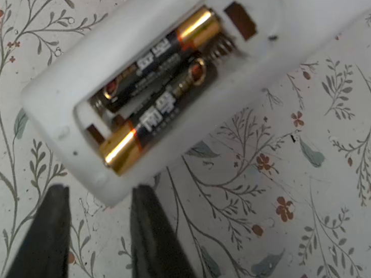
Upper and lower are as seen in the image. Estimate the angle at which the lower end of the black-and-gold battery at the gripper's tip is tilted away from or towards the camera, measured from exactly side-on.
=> 0 degrees.
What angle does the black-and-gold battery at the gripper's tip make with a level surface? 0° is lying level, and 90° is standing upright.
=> 16 degrees.
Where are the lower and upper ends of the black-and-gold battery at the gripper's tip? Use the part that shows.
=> (107,166) and (209,60)
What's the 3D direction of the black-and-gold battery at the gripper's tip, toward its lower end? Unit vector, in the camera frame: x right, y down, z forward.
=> (-0.72, 0.69, 0.00)
